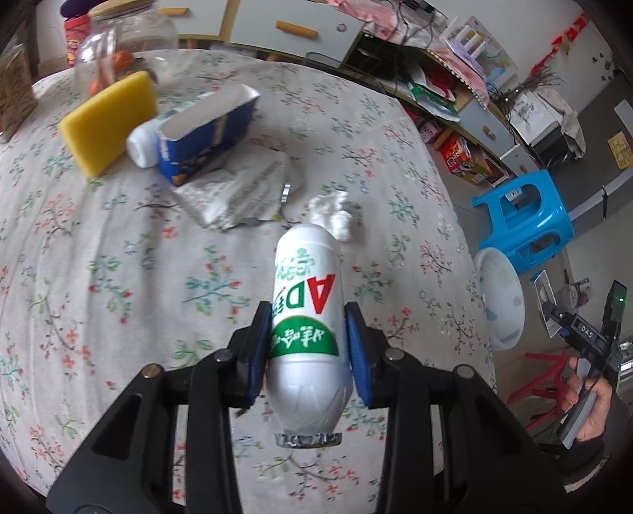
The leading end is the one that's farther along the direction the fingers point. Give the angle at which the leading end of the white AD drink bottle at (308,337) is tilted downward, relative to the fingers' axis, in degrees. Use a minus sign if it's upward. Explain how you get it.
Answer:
Ends: upper (310,224); lower (306,448)
Axis, lower to upper (right, down, forward): x=0.00, y=-0.84, z=0.55
Fingers: x=-0.05, y=-0.29, z=0.95
Result: -40
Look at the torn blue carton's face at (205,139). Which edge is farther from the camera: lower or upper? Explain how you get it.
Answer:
Normal (right, down, forward): x=0.76, y=0.64, z=0.14
Result: lower
